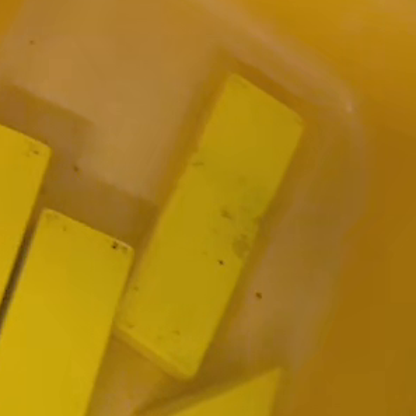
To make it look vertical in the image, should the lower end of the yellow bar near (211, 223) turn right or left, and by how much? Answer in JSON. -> {"turn": "right", "degrees": 23}
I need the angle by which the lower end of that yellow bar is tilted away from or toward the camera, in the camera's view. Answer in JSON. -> {"direction": "toward", "degrees": 18}
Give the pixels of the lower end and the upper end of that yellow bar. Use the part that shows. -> (152, 361) and (268, 90)
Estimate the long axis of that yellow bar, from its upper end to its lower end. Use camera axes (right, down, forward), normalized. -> [-0.42, 0.85, -0.31]
